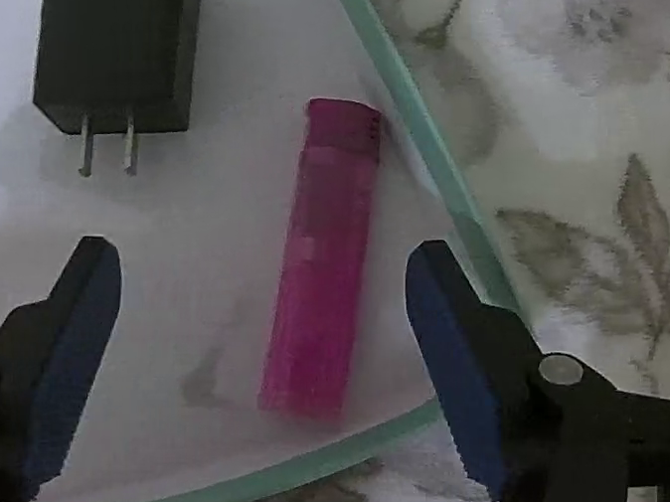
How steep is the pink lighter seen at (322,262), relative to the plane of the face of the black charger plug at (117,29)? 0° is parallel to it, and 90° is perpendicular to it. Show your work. Ends: lower (301,422); upper (340,99)
Axis, upper to lower (right, down, forward): (-0.10, 0.98, -0.18)
Other normal: (0.06, -0.08, -1.00)
Result: 6 degrees.
